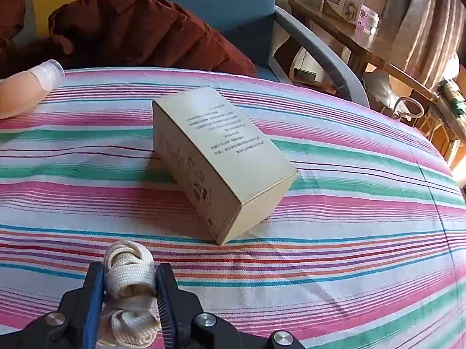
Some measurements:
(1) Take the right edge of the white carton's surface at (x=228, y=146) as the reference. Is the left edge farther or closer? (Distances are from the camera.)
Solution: closer
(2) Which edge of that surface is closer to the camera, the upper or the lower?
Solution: lower
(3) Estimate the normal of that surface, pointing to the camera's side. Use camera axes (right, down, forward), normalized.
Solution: x=0.26, y=-0.62, z=-0.74
